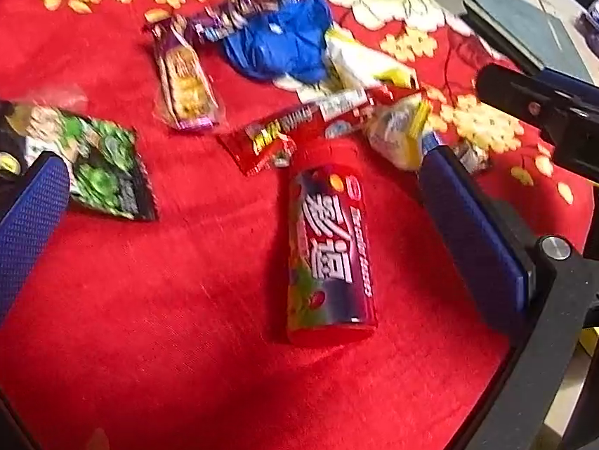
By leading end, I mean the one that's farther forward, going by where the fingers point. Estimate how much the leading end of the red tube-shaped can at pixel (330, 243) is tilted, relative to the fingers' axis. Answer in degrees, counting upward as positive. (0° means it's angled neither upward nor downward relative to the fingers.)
19
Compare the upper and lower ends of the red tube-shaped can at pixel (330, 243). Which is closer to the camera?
lower
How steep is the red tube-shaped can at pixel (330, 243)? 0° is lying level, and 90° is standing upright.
2 degrees
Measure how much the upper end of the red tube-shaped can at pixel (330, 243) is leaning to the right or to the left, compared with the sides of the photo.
left by 3 degrees
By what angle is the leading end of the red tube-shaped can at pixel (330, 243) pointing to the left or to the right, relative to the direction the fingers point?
right by 5 degrees
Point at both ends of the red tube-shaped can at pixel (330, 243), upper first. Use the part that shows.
(323, 141) and (333, 345)
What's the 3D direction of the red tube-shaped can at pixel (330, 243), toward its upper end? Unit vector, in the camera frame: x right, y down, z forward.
[-0.02, -0.86, 0.52]
